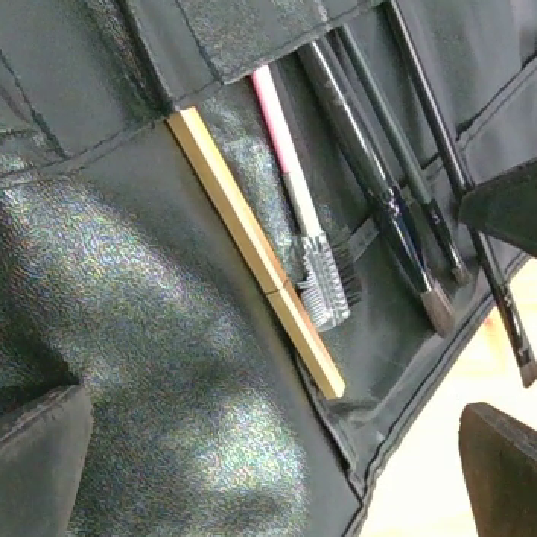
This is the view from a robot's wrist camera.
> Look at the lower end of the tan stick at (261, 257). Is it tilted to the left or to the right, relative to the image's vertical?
Right.
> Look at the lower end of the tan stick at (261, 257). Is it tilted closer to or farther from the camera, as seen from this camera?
Farther.
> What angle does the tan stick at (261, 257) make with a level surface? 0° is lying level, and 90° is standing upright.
1°.
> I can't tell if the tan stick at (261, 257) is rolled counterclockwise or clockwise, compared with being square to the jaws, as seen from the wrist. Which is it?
CCW.
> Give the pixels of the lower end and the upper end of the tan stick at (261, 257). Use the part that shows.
(338, 397) and (179, 111)
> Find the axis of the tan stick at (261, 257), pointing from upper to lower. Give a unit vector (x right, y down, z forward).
[0.46, 0.82, 0.33]
